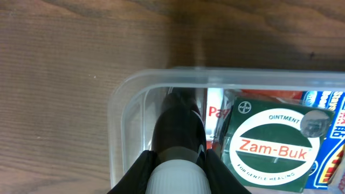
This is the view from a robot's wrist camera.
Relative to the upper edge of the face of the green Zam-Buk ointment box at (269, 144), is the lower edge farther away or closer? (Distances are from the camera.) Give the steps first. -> Normal (right, down, forward): (-0.08, 0.20, -0.98)
Result: Farther away.
